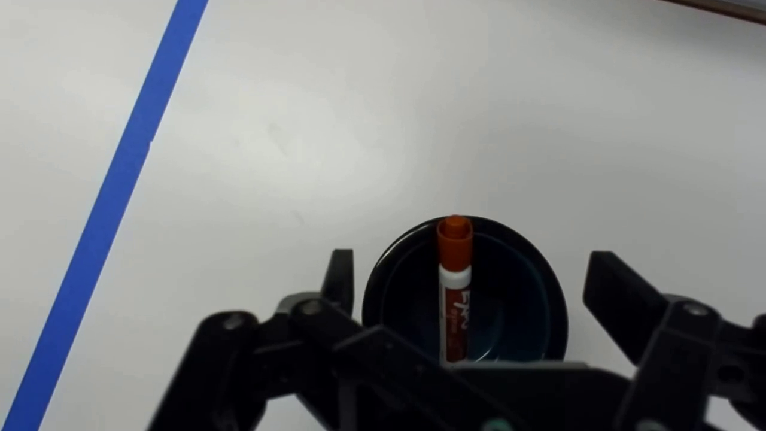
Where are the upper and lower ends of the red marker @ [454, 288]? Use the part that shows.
[455, 215] and [453, 364]

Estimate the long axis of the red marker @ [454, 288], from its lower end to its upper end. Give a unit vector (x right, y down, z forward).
(-0.07, -0.87, -0.49)

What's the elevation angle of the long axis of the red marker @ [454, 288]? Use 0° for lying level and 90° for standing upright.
40 degrees.

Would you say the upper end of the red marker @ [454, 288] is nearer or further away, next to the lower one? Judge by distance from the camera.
Nearer.

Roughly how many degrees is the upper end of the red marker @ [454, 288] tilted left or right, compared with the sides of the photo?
Right by 1 degree.

